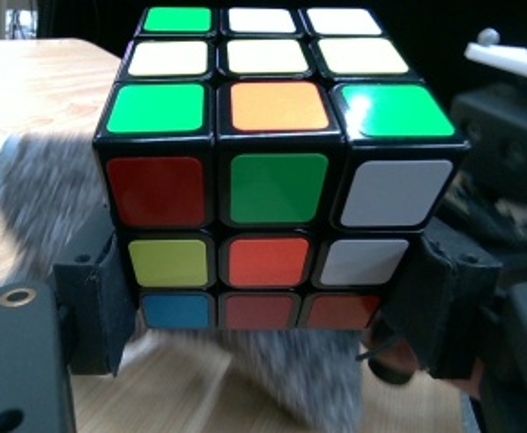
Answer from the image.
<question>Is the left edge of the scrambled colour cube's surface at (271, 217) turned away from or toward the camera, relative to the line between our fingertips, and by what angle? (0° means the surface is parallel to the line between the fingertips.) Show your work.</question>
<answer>Normal (right, down, forward): x=0.07, y=0.68, z=-0.73
Line between the fingertips: x=0.99, y=0.00, z=0.12
Result: 1° away</answer>
